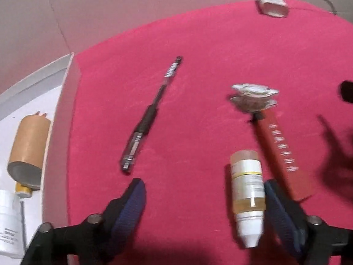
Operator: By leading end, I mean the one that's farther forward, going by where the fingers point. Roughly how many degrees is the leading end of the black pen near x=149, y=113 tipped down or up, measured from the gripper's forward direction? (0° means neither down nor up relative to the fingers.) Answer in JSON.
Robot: {"direction": "up", "degrees": 40}
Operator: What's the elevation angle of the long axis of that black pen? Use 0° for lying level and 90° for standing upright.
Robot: 1°
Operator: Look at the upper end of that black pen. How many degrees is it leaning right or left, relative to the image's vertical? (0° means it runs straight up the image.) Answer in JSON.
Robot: {"direction": "right", "degrees": 27}
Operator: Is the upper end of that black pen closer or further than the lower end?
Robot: further
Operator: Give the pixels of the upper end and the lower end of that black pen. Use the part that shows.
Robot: x=181, y=56 and x=122, y=172
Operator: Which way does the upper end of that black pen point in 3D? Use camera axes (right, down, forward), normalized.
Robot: (0.29, -0.79, 0.53)
